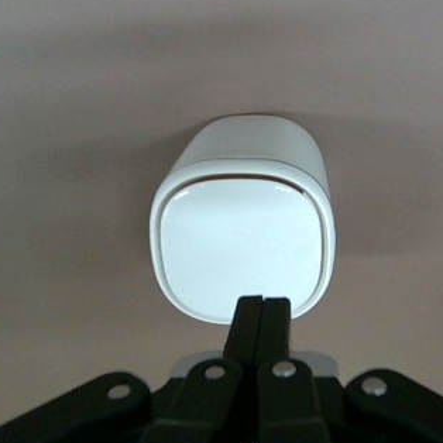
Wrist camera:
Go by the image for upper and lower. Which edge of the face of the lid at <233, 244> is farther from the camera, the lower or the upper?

lower

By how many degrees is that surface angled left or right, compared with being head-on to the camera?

6 degrees left

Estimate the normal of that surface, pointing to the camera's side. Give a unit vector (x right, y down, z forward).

x=-0.11, y=0.48, z=-0.87

